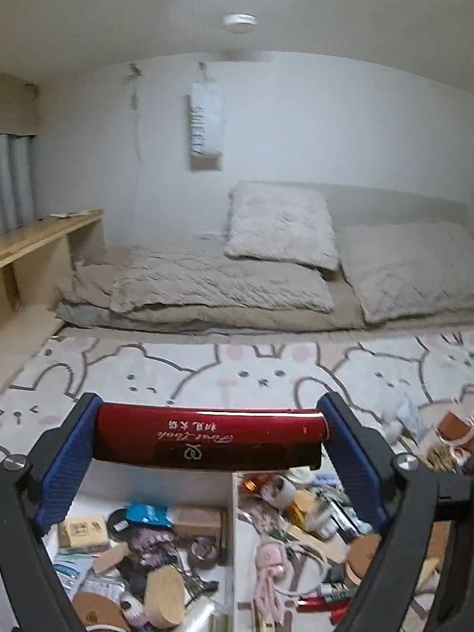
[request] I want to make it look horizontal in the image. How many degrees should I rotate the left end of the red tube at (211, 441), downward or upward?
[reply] turn it 1° downward
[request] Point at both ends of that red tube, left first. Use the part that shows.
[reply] (94, 433) and (328, 438)
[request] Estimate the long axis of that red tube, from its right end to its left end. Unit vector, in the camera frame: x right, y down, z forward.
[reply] (-1.00, -0.01, -0.05)
